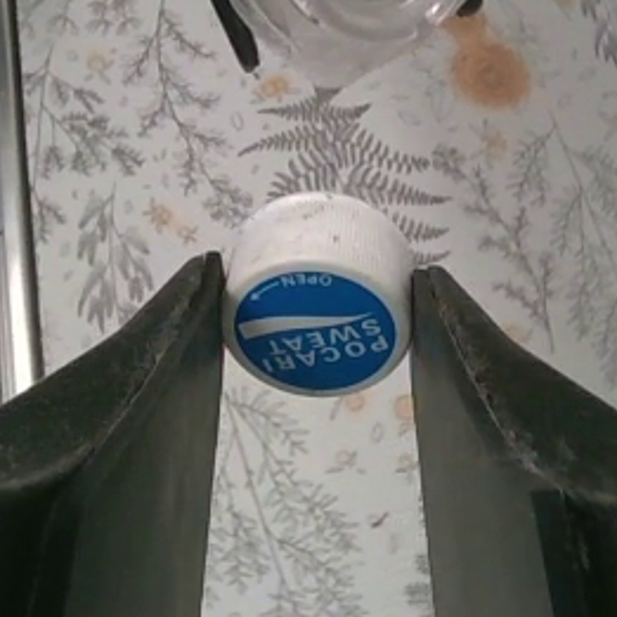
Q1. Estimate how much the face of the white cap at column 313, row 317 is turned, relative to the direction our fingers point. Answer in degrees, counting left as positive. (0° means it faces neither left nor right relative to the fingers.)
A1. 2

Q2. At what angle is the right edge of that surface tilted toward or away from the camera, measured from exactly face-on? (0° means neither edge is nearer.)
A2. Toward the camera by 4 degrees.

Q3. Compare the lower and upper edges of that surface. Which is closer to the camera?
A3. The upper edge.

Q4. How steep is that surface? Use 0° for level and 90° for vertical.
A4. 55 degrees.

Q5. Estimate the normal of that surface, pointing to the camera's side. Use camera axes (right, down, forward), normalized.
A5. x=-0.06, y=0.60, z=-0.80

